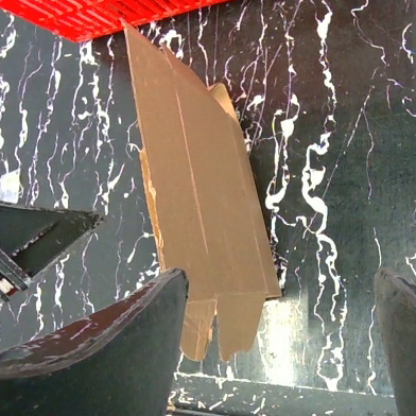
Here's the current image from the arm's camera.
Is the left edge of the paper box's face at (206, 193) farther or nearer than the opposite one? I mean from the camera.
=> nearer
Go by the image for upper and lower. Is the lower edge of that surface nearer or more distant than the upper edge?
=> nearer
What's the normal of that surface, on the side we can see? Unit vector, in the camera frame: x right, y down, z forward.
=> (0.86, -0.29, -0.42)
